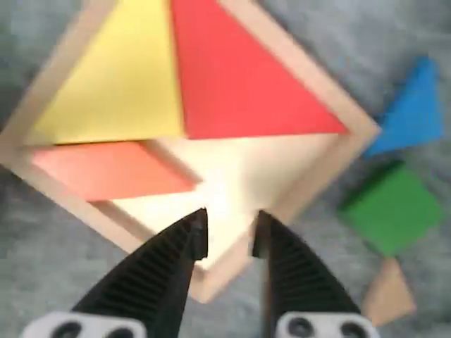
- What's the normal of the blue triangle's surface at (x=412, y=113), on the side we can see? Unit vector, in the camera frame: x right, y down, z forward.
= x=-0.01, y=0.28, z=-0.96
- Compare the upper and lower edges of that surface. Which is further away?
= the lower edge
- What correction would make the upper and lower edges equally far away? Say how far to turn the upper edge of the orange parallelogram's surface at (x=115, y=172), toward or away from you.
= turn it 20° away from me
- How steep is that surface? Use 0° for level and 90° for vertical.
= 2°
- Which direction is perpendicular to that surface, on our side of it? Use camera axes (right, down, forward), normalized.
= x=-0.02, y=0.31, z=-0.95
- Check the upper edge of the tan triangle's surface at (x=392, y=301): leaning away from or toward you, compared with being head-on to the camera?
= toward me
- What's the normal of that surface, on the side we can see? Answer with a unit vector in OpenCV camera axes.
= x=-0.01, y=0.29, z=-0.96
